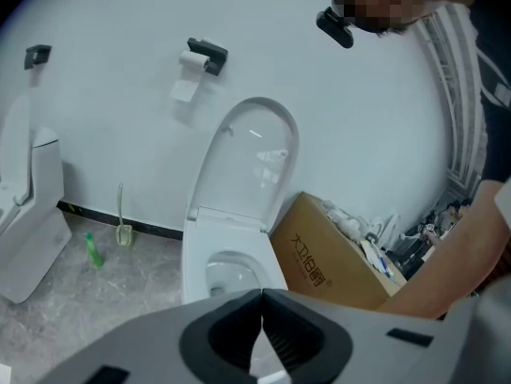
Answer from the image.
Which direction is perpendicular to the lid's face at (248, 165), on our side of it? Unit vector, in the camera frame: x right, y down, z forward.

(0.35, 0.29, -0.89)

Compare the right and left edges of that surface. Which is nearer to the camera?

The left edge.

